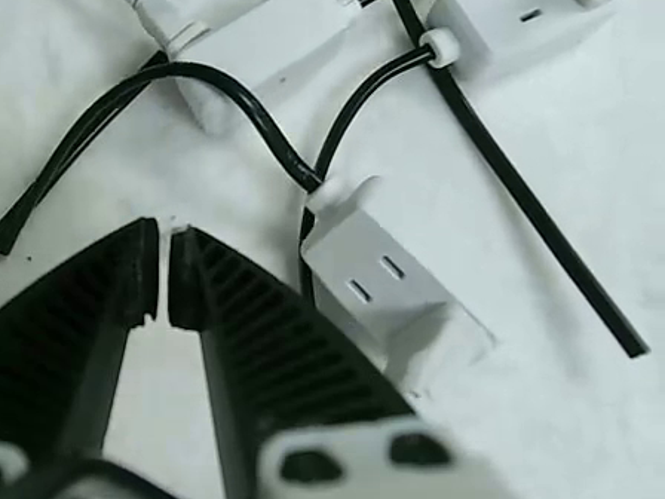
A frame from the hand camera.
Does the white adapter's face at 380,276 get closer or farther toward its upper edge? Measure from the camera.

closer

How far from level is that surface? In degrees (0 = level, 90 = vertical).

54°

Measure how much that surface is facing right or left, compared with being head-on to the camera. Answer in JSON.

{"direction": "left", "degrees": 29}

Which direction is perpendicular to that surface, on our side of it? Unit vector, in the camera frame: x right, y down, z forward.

(-0.48, 0.44, -0.76)

